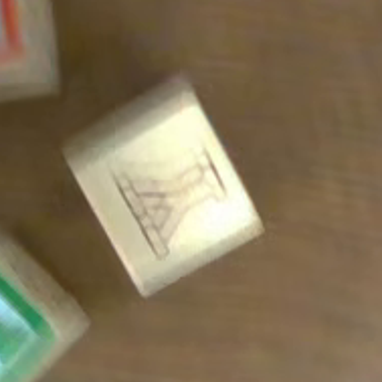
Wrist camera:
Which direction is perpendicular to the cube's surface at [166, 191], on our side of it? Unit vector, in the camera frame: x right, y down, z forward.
(-0.06, -0.04, -1.00)

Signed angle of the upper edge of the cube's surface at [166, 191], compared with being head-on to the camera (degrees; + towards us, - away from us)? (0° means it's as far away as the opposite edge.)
-2

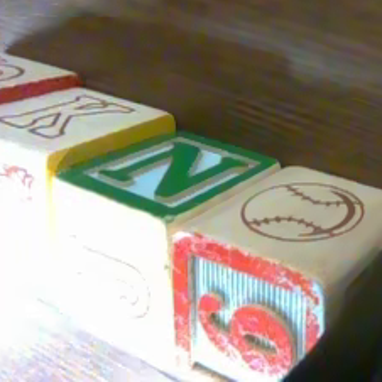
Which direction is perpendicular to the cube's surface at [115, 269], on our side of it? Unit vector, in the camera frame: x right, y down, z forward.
(-0.70, 0.35, -0.63)

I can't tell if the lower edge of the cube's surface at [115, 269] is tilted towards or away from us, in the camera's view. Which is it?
away

